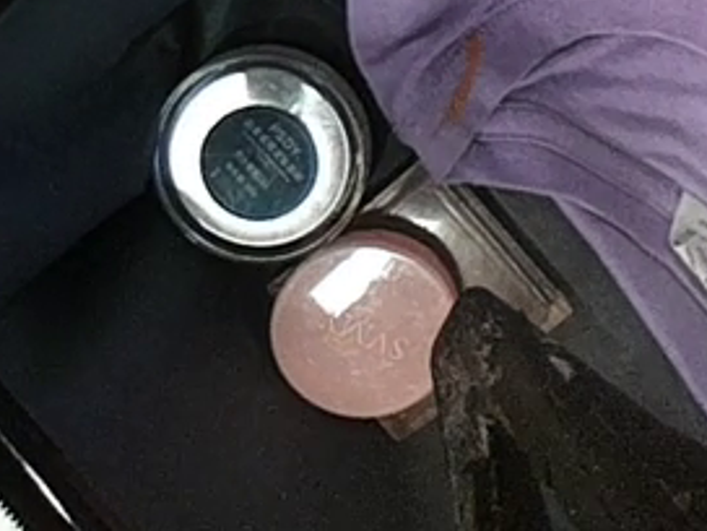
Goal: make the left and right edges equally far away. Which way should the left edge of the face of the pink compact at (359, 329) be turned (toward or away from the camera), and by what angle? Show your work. Normal (right, down, forward): (-0.09, 0.21, -0.97)
Result: turn it toward the camera by 5°
